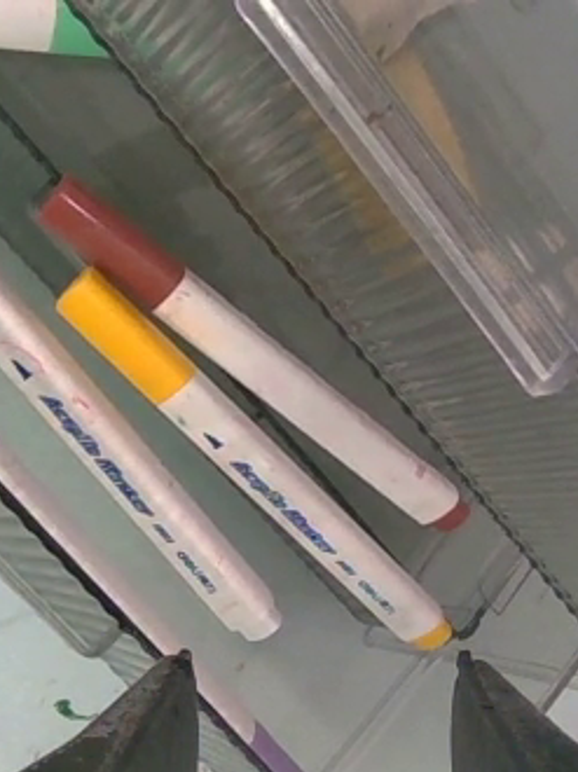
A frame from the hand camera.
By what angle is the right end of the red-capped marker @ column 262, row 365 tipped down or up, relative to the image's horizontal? down by 39°
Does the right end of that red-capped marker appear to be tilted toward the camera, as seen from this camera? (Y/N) N
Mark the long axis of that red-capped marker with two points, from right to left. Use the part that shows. column 461, row 524 and column 47, row 193
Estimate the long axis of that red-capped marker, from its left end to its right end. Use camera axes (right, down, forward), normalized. [0.74, 0.59, 0.31]
